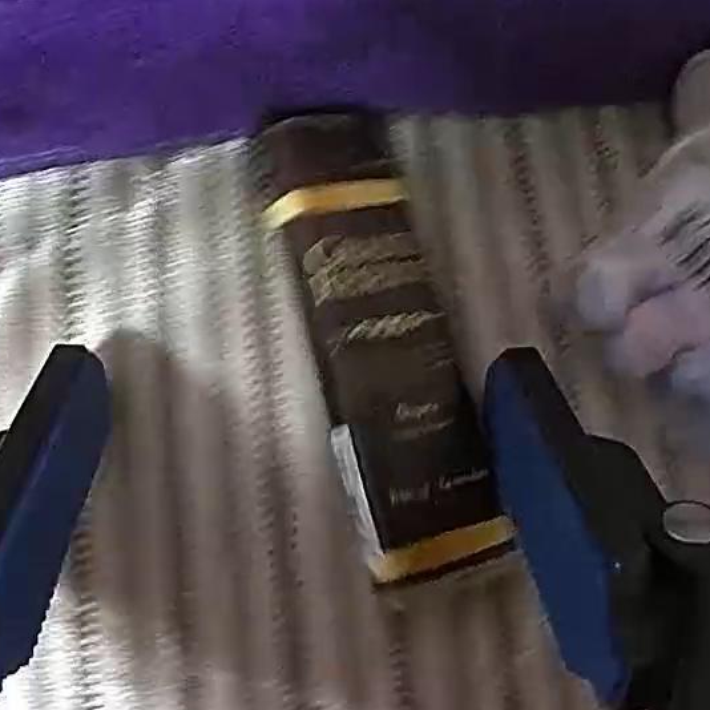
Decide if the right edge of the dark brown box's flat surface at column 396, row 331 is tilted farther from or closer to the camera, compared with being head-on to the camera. Farther from the camera
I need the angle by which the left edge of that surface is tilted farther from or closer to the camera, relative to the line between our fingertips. 2 degrees closer to the camera
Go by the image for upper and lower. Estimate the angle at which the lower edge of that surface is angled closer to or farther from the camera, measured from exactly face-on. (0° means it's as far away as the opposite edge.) 18 degrees closer to the camera
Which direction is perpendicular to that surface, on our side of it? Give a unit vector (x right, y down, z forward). [0.12, -0.28, -0.95]
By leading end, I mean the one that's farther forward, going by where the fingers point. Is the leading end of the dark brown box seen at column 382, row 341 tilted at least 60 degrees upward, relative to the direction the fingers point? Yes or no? No
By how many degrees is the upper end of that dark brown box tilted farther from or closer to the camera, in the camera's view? 17 degrees farther from the camera
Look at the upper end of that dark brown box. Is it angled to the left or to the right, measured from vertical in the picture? To the left
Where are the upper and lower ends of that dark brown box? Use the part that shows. column 314, row 109 and column 448, row 573
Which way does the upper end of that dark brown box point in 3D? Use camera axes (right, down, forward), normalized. [-0.26, -0.93, 0.26]
